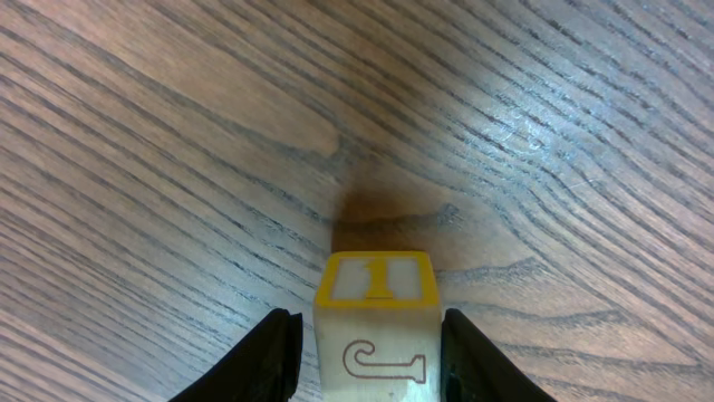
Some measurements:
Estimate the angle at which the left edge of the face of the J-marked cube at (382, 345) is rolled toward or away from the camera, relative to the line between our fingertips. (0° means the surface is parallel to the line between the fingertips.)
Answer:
away by 2°
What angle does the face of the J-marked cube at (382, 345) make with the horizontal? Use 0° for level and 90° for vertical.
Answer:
7°
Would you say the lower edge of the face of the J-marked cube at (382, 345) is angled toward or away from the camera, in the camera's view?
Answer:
away
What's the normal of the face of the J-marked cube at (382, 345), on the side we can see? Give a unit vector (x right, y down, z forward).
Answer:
[-0.03, 0.18, -0.98]
